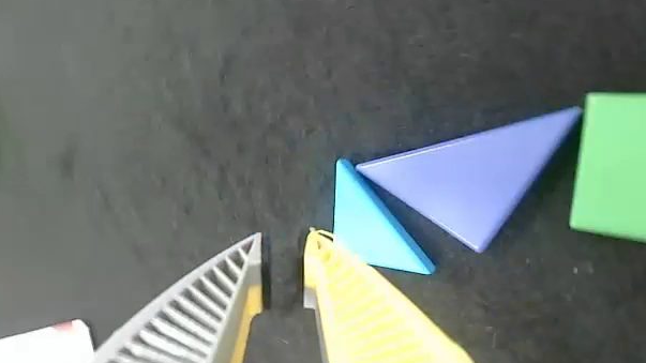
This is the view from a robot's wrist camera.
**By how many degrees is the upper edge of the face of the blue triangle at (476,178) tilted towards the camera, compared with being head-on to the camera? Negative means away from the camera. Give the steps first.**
Normal (right, down, forward): [-0.47, 0.06, -0.88]
Result: 3

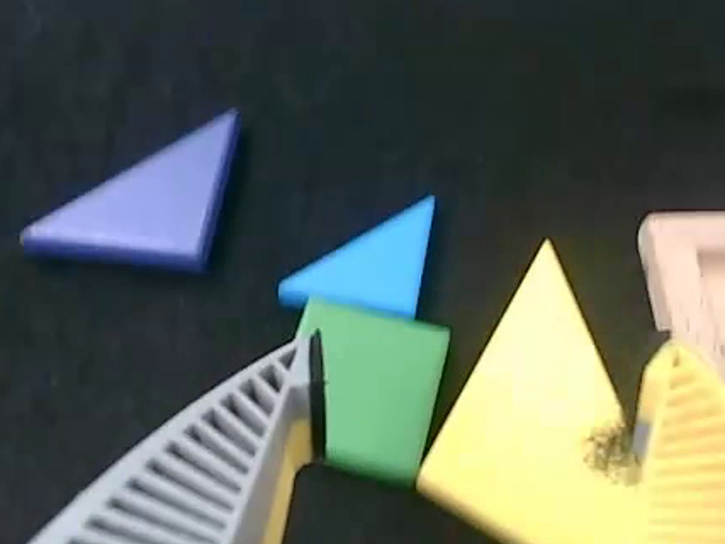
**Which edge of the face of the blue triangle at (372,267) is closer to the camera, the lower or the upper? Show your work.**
Normal (right, down, forward): [0.02, -0.45, -0.89]
Result: The lower edge

